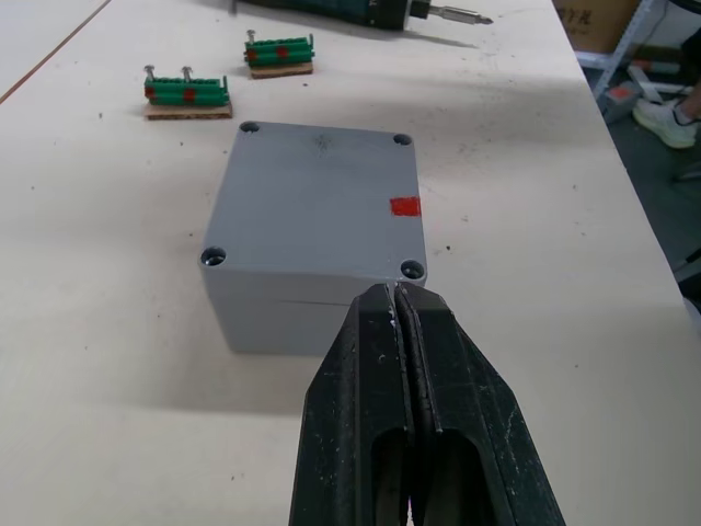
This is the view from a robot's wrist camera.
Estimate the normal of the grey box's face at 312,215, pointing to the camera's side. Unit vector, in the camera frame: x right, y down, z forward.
[0.09, -0.63, -0.77]

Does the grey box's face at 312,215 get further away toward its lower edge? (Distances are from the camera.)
No.

